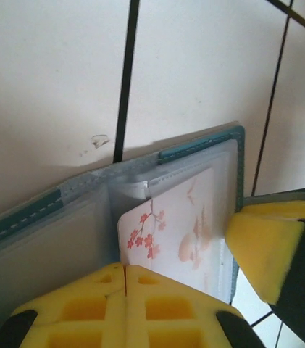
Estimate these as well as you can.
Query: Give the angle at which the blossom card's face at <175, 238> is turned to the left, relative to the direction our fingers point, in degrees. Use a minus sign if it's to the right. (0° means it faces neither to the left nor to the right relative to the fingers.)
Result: -44
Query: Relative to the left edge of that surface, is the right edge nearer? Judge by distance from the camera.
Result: nope
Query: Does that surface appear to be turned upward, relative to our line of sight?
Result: nope
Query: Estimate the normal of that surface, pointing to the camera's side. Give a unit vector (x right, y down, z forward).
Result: (0.75, 0.14, -0.64)
